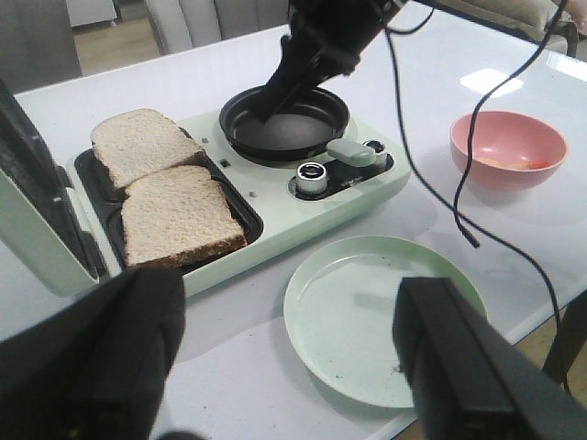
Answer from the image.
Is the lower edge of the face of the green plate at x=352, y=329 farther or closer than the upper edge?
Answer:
Closer
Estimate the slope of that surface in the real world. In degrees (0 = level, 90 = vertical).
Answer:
0 degrees
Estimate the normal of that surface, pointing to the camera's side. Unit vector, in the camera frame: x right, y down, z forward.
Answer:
(-0.02, -0.72, -0.69)
